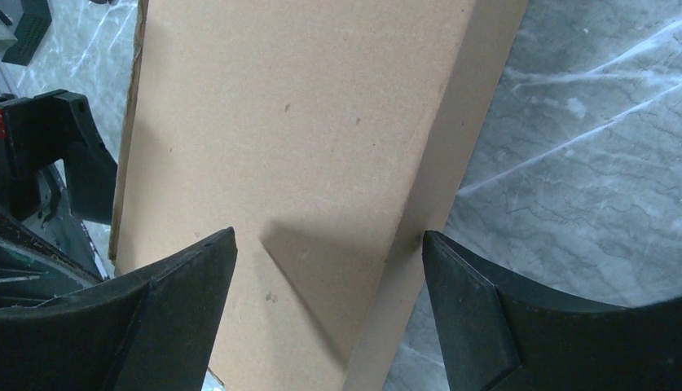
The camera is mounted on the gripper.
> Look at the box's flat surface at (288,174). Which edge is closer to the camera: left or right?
the right edge
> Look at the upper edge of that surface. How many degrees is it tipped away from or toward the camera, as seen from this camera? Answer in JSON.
{"direction": "toward", "degrees": 1}
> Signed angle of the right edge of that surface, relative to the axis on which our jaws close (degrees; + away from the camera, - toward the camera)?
-33
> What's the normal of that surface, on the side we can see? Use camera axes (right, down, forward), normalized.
(-0.55, 0.06, -0.83)
